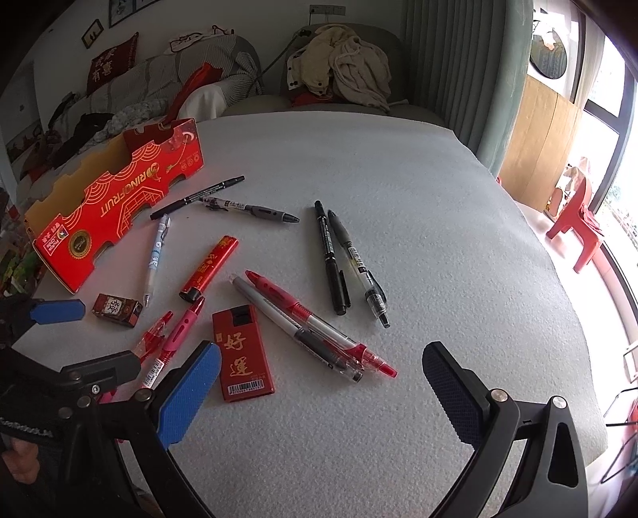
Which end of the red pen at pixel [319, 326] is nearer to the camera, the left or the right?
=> the right end
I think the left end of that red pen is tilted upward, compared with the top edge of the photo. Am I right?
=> yes
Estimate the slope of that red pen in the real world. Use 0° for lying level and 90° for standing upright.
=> 1 degree
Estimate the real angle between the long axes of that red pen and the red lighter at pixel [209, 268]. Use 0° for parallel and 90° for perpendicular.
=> 71 degrees
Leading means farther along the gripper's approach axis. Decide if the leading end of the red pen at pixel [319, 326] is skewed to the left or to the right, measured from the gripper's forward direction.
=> to the left
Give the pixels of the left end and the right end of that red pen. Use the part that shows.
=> [245, 271] and [395, 377]
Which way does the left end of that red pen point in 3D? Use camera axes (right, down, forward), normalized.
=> x=-0.79, y=-0.47, z=0.40
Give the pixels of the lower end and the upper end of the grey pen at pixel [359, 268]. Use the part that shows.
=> [389, 326] and [328, 210]
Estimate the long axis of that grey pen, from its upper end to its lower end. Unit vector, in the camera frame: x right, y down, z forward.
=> x=0.29, y=0.71, z=-0.64
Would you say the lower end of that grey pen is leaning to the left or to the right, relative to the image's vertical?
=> to the right
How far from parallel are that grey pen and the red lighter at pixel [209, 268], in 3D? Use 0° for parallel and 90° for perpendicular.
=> 36 degrees
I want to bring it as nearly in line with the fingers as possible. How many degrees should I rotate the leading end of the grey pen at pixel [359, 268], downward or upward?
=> turn it downward by 37 degrees
